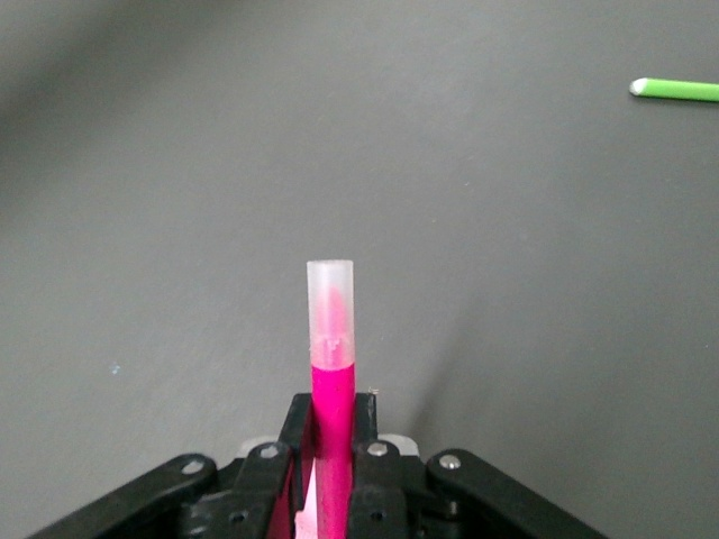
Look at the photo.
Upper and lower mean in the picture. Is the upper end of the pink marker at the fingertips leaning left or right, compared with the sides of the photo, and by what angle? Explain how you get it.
Ends: upper column 330, row 260; lower column 336, row 538
Result: 1° left

